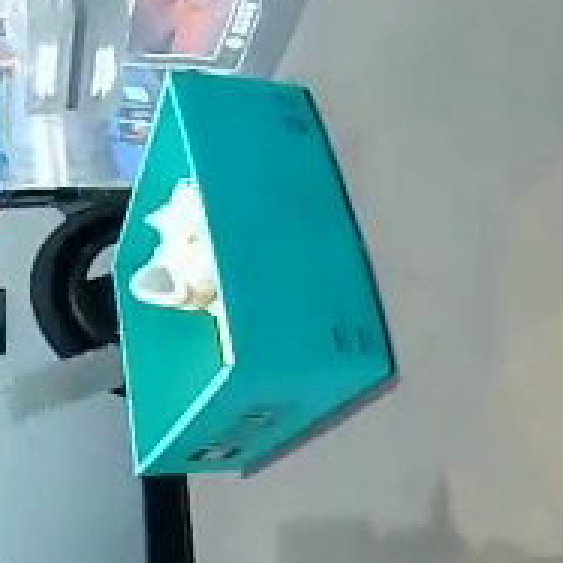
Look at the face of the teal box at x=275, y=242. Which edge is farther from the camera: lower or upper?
upper
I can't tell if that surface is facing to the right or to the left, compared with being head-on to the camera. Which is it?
right
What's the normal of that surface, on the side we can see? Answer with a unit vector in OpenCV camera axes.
(0.40, -0.47, -0.79)
